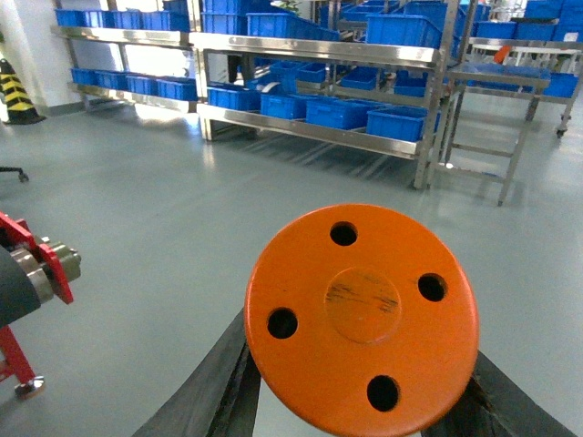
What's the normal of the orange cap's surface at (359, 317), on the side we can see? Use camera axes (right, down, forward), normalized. x=-0.05, y=-0.26, z=-0.96
